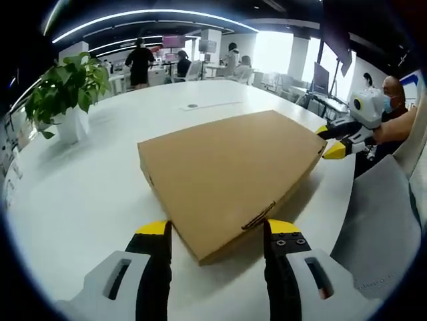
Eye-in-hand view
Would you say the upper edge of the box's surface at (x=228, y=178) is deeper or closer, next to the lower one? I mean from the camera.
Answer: Deeper
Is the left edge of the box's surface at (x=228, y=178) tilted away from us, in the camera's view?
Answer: No
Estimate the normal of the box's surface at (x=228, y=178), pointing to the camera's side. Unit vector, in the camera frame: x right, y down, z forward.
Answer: (0.08, -0.75, -0.66)
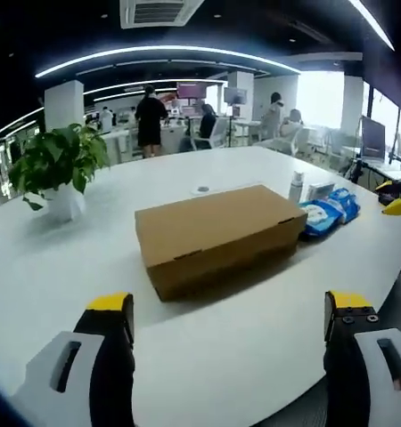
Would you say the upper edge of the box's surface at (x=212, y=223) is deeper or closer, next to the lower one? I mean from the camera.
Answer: Deeper
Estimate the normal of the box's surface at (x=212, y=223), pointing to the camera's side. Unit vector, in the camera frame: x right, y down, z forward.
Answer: (-0.05, -0.85, -0.52)
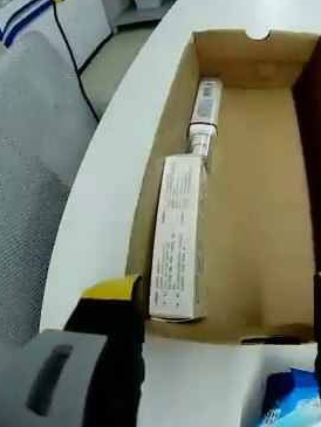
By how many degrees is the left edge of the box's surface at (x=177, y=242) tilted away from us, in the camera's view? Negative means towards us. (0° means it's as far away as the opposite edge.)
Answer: 12
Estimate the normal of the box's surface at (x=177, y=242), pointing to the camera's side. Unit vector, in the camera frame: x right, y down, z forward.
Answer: (-0.26, -0.39, -0.88)
